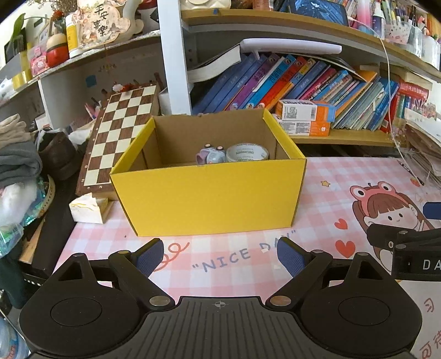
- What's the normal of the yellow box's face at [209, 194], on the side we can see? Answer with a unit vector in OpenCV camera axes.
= [0.04, 0.58, -0.81]
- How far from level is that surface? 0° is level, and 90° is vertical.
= 90 degrees
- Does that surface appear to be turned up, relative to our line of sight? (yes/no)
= no
